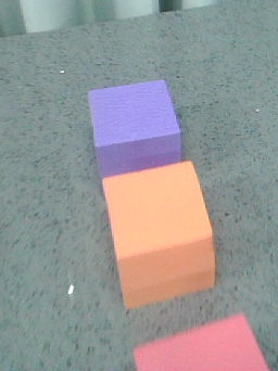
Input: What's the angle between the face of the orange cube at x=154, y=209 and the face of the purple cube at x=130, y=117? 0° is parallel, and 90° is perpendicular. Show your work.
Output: Normal (right, down, forward): [-0.07, -0.61, -0.79]
Other normal: [-0.07, -0.61, -0.79]
Result: 1 degree
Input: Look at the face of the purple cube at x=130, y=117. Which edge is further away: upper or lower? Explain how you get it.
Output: Normal (right, down, forward): [-0.07, -0.61, -0.79]
Result: upper
